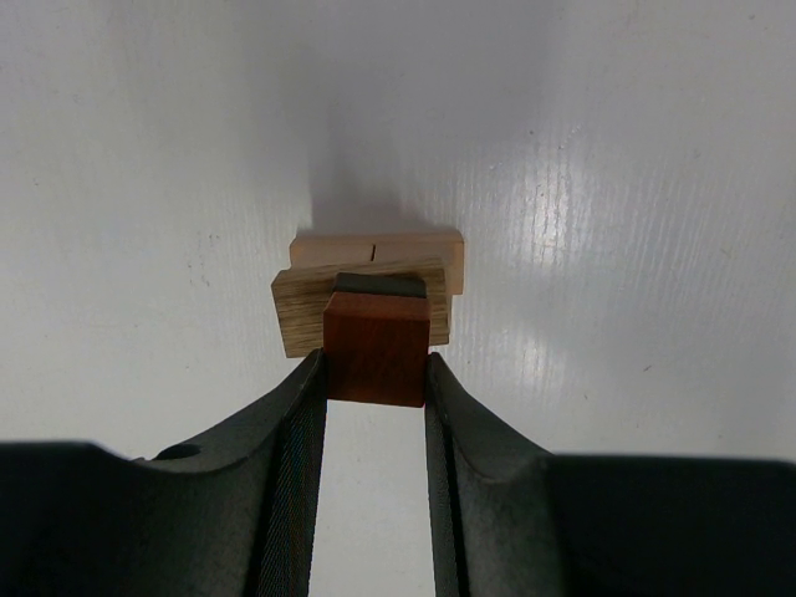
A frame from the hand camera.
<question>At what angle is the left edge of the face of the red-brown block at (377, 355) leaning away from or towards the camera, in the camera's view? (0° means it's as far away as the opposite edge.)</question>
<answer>6 deg away</answer>
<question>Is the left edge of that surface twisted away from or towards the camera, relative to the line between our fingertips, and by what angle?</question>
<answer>3 deg away</answer>
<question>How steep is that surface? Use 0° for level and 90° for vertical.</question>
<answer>6 deg</answer>
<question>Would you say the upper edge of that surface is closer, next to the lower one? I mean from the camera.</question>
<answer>yes</answer>
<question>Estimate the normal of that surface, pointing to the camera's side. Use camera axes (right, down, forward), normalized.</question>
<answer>[-0.06, 0.32, -0.95]</answer>
